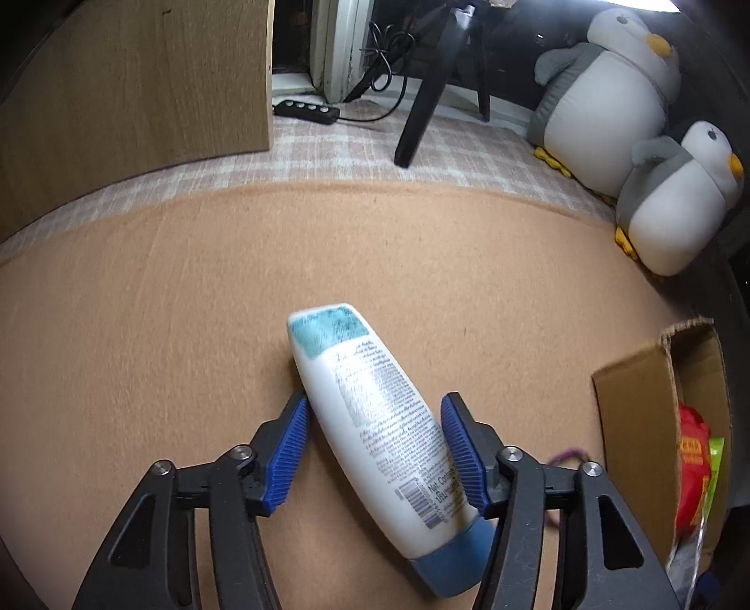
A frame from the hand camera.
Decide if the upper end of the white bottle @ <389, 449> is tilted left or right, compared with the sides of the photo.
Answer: left
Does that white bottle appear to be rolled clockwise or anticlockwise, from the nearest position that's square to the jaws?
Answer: anticlockwise
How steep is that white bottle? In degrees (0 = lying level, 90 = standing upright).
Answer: 1°
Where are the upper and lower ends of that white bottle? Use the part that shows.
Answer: <312, 304> and <474, 584>
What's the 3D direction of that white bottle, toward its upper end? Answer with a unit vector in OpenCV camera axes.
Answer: x=-0.48, y=-0.80, z=0.37
